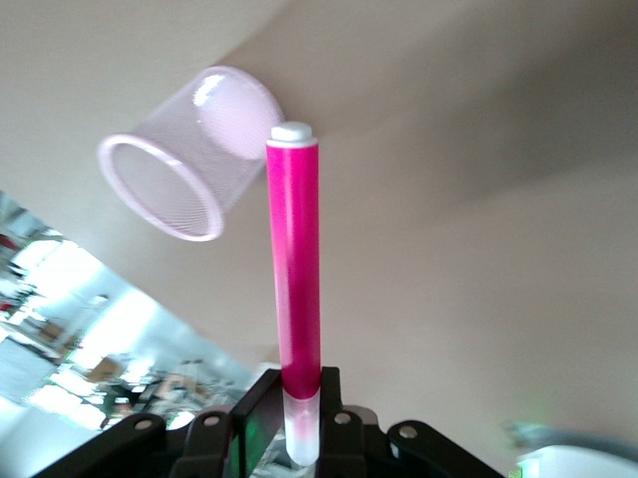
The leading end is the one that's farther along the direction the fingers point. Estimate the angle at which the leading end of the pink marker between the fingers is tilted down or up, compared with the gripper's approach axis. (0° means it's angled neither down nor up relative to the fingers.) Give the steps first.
Ends: lower 303,465; upper 291,121
Axis, upper to lower (right, down, forward): (0.00, 0.90, 0.43)
Fingers: (0.01, -0.08, 1.00)
Result: 69° down
